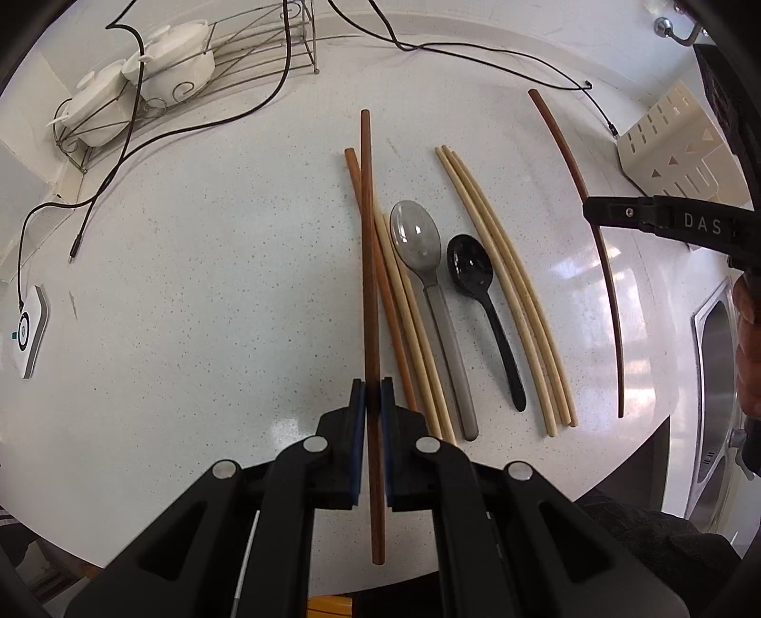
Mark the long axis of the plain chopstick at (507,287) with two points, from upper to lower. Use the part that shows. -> (436,147) and (554,436)
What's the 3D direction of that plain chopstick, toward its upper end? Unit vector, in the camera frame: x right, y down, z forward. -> (-0.34, -0.93, 0.16)
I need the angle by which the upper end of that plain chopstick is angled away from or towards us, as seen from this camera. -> 5° away
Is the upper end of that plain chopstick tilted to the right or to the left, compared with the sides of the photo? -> left
